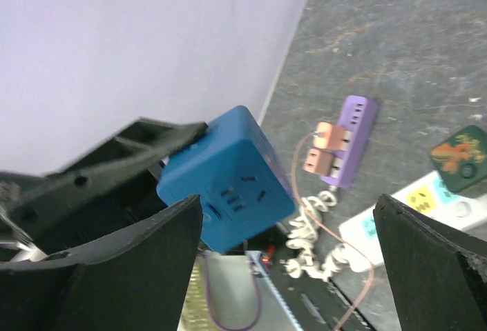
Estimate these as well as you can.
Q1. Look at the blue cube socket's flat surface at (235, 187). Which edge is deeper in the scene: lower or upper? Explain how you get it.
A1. Normal (right, down, forward): x=0.05, y=0.43, z=-0.90
Result: Lower

